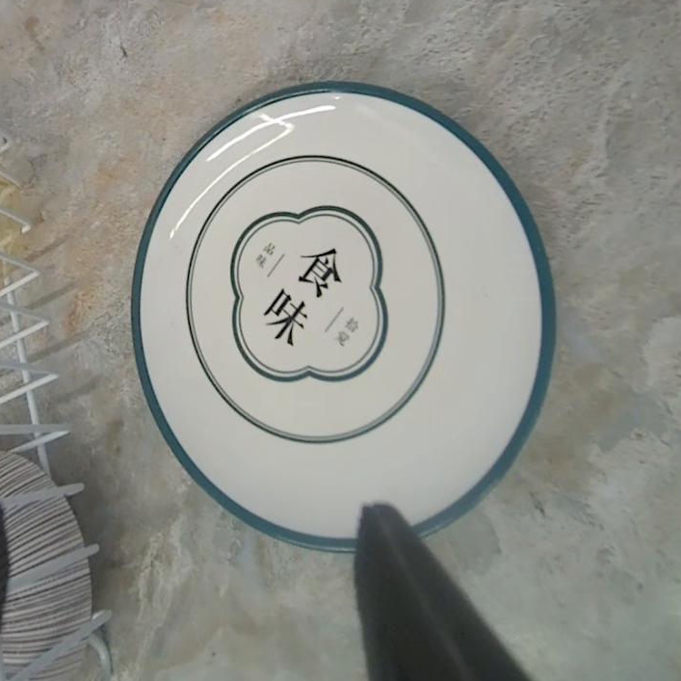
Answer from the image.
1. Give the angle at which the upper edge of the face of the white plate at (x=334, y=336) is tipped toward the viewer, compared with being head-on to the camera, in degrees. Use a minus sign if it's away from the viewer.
-3
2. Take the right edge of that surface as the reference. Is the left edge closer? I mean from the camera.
no
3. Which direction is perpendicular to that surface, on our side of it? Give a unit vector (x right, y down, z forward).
(-0.27, -0.04, -0.96)
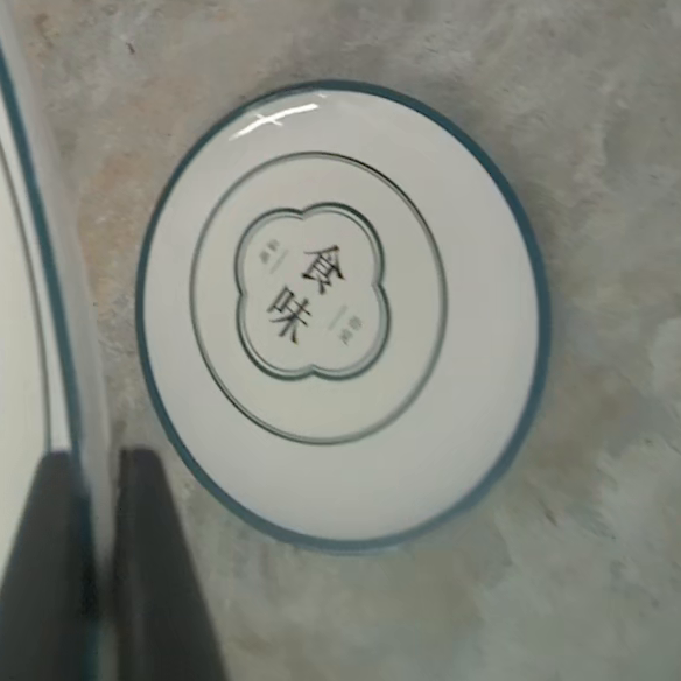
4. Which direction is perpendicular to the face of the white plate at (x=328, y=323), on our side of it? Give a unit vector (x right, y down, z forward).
(-0.34, -0.08, -0.94)
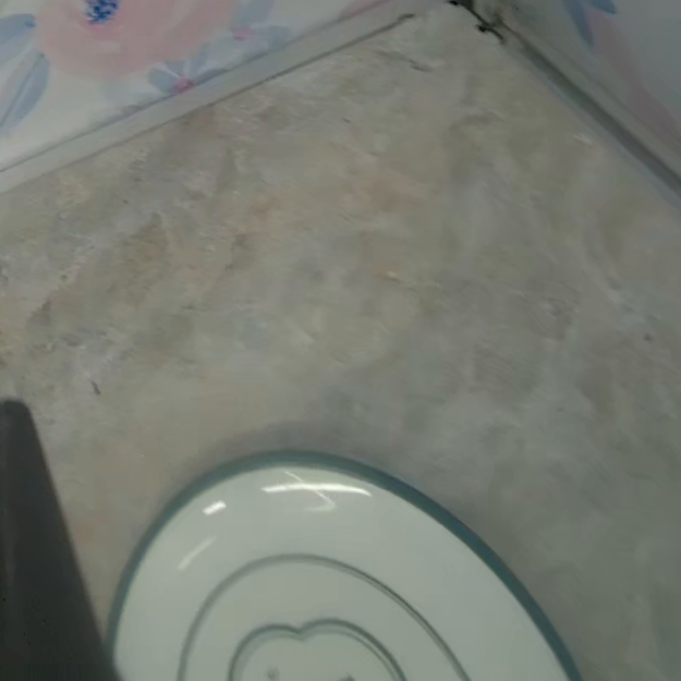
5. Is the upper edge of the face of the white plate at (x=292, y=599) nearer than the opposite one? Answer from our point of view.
no
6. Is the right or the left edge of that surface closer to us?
the right edge
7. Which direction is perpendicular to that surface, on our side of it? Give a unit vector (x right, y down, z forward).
(-0.10, -0.39, -0.92)
